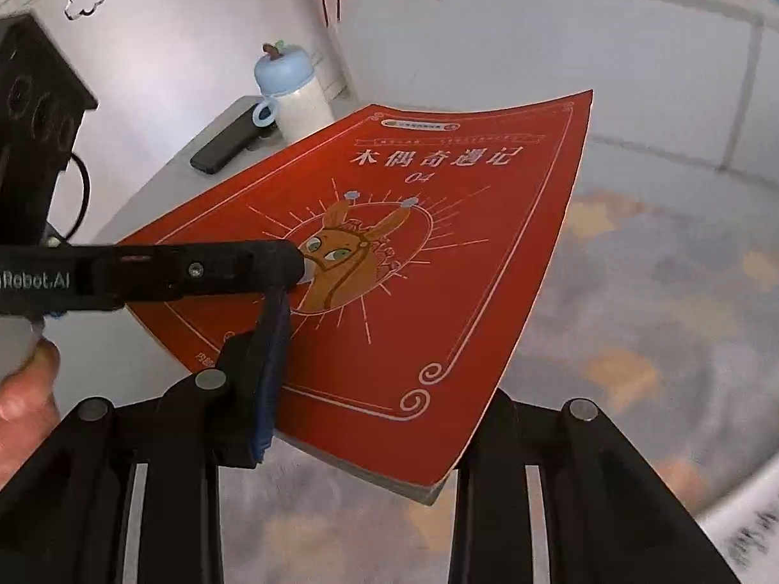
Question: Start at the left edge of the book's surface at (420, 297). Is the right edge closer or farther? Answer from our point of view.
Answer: closer

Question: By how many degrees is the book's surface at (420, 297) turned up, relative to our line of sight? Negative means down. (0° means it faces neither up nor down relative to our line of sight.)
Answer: 43

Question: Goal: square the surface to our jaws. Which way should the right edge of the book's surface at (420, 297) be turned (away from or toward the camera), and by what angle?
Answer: turn it 20 degrees away from the camera

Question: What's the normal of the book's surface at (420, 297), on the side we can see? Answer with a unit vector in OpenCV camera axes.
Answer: x=-0.25, y=-0.68, z=-0.69

